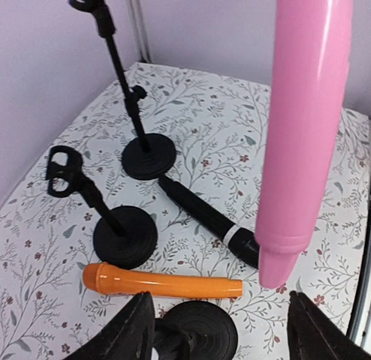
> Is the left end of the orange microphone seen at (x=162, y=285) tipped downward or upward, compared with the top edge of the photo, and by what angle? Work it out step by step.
Ends: left (x=82, y=274); right (x=242, y=288)
Result: 5 degrees upward
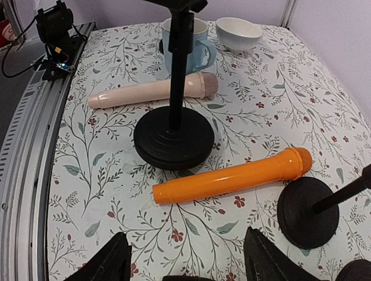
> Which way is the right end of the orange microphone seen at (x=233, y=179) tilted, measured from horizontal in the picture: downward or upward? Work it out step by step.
Ends: right (x=311, y=158); left (x=153, y=195)
Result: Upward
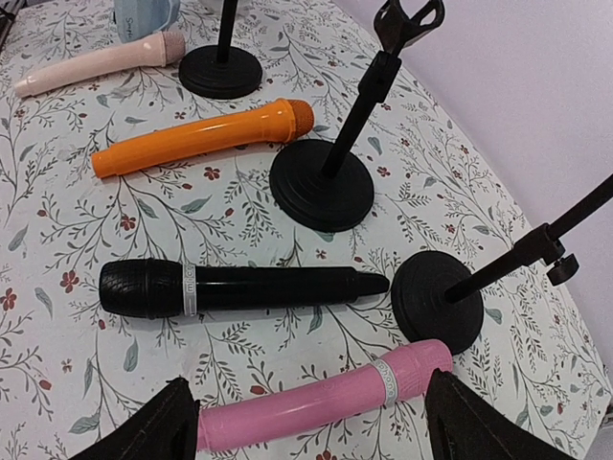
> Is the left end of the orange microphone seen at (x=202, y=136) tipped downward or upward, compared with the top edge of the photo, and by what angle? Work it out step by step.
Ends: left (x=93, y=167); right (x=313, y=114)
Result: 14 degrees downward
